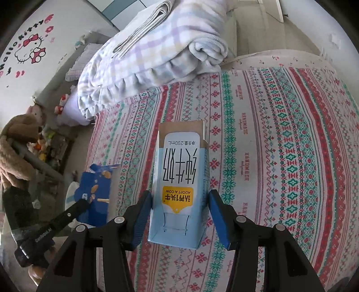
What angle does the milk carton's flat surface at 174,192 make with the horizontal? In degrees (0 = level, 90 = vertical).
14°.

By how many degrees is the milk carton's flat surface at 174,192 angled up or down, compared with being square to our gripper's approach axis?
Up by 32°.

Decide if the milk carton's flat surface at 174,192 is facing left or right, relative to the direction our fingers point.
Left.

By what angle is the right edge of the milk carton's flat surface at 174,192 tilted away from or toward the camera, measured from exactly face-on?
Toward the camera by 16°.

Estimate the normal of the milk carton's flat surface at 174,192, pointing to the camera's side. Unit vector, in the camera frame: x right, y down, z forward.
[-0.24, -0.36, -0.90]

